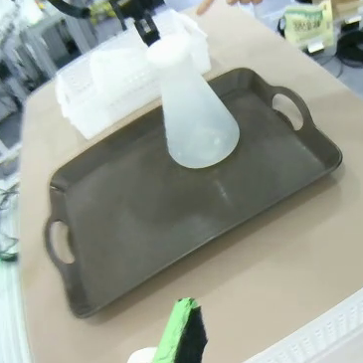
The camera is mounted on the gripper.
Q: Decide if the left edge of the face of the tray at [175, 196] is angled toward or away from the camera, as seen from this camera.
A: away
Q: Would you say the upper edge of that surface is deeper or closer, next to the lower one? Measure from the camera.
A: deeper
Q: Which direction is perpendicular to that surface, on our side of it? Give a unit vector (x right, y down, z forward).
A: [-0.37, -0.60, -0.71]
